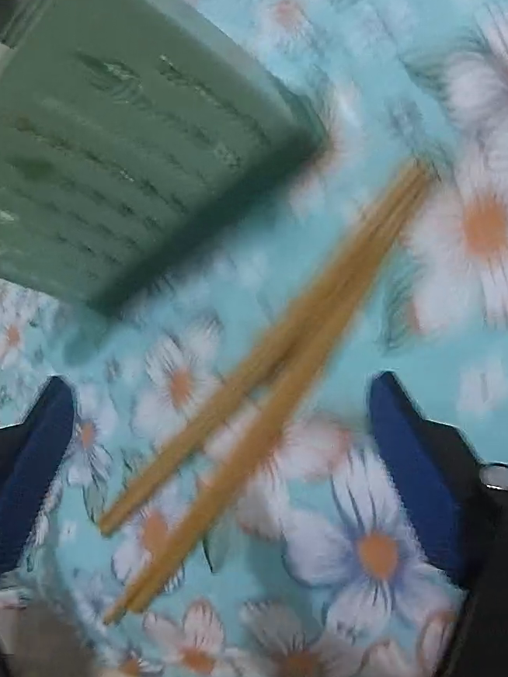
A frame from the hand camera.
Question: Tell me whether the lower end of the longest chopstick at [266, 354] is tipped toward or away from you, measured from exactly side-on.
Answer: Away from me

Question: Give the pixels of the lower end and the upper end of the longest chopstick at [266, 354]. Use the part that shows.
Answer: [100, 531] and [420, 164]

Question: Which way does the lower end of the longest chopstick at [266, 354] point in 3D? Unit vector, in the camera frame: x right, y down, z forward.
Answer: (-0.61, 0.73, 0.32)

